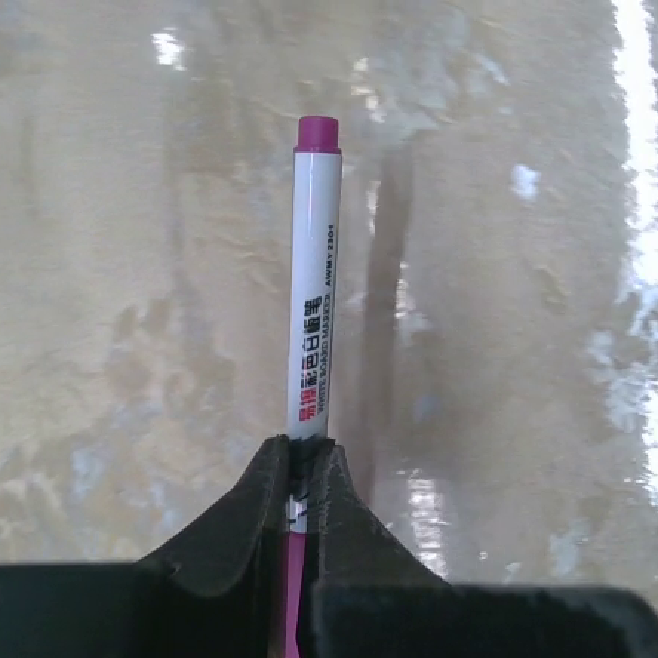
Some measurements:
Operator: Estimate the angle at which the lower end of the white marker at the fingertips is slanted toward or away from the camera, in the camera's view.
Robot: Away by 8°.
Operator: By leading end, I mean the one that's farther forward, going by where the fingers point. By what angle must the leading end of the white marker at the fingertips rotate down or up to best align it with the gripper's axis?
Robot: Turn it down by 56°.
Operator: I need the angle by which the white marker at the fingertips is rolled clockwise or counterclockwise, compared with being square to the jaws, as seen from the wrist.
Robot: Clockwise by 4°.
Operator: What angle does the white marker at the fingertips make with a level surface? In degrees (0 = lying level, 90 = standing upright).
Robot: 3°.
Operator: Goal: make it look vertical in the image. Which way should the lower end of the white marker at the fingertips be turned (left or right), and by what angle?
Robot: Turn it right by 3°.
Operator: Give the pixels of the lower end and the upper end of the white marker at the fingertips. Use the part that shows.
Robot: (304, 442) and (321, 116)
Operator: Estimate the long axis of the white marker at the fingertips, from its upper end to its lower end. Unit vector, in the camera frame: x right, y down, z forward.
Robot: [-0.06, 0.98, 0.20]
